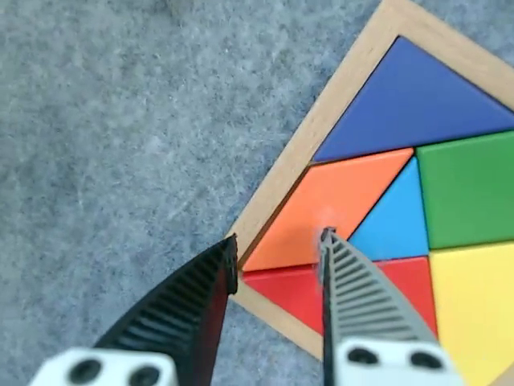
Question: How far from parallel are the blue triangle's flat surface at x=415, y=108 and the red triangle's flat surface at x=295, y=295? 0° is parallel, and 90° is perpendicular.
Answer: 1°

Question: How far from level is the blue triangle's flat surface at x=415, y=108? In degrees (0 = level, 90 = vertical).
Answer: 3°

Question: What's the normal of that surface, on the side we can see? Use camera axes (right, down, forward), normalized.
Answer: x=-0.19, y=0.21, z=-0.96

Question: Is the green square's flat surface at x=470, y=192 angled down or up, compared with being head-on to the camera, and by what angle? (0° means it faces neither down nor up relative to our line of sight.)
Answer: 13° down

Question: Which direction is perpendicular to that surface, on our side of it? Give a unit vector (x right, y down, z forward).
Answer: x=-0.16, y=0.21, z=-0.96

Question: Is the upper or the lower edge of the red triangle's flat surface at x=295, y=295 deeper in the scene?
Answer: the lower edge

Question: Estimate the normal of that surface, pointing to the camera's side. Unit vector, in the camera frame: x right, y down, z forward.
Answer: x=-0.17, y=0.22, z=-0.96

